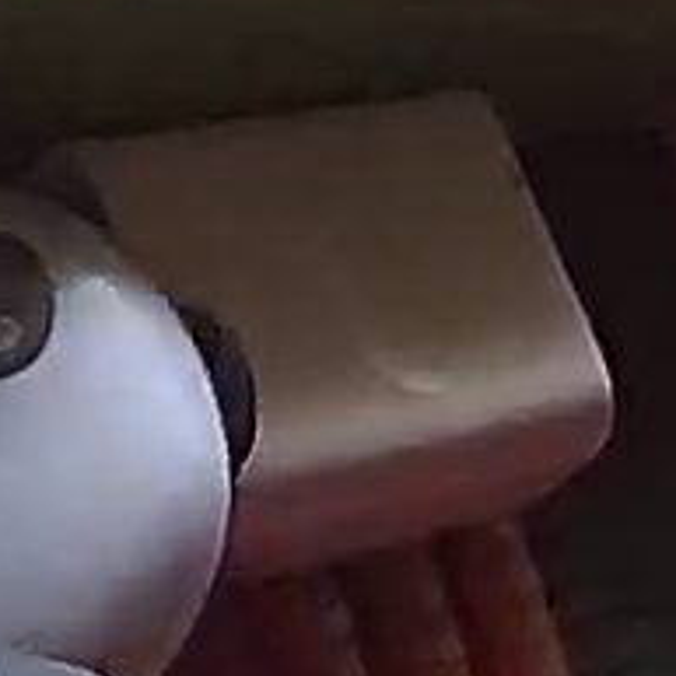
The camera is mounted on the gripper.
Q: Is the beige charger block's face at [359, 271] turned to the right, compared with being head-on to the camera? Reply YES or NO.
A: YES
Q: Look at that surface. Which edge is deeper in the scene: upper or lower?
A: upper
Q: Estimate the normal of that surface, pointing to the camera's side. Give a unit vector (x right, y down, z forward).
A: x=0.48, y=-0.44, z=-0.76
